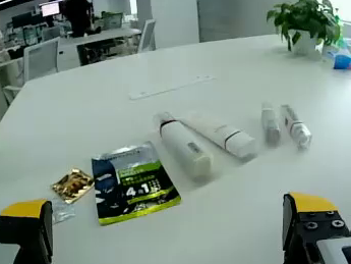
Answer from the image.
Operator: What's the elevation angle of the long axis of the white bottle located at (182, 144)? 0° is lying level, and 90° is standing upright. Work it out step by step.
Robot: Ends: upper (158, 113); lower (206, 176)
Axis, lower to upper (right, down, forward): [-0.41, -0.52, 0.75]
Up: [-0.08, -0.83, -0.54]
Result: 3 deg
